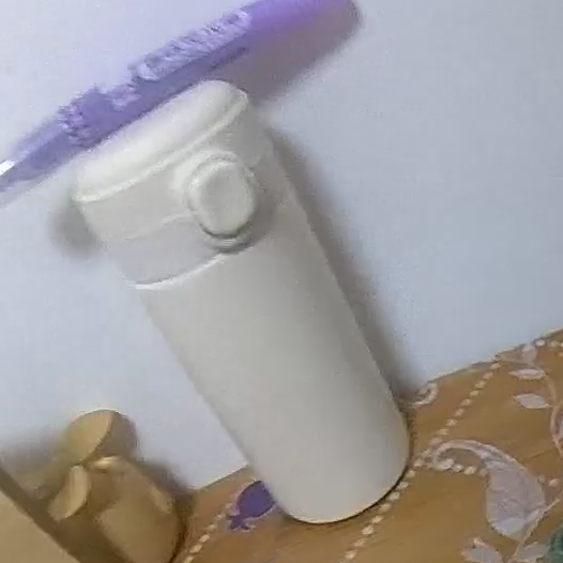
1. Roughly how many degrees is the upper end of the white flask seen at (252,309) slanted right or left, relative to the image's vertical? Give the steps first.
Ends: upper (150,110); lower (364,508)
Result: 28° left.
